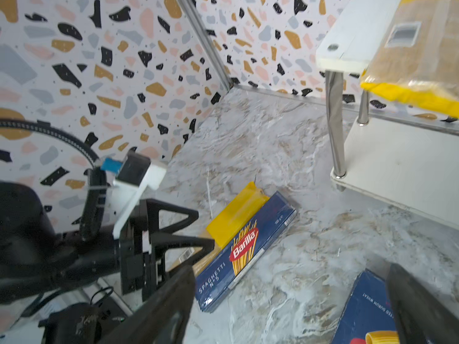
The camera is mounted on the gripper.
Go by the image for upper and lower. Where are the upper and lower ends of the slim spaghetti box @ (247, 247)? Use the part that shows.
(288, 201) and (196, 304)
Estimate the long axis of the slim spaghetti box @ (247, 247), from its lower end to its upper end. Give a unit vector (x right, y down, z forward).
[0.73, -0.68, 0.05]
